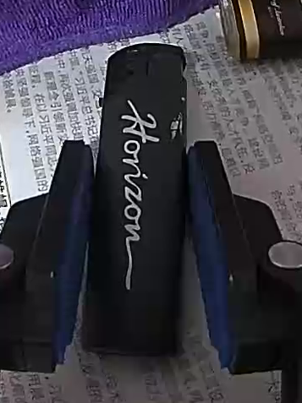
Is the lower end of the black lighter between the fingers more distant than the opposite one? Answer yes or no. No.
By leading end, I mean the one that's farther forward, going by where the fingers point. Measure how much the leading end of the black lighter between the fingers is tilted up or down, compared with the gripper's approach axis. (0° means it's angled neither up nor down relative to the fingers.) 41° up.
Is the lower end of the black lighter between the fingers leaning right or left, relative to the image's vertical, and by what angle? 3° left.
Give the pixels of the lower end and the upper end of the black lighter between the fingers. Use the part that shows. x=131, y=355 and x=149, y=43
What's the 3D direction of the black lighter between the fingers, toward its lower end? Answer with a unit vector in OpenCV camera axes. [-0.05, 0.97, -0.25]
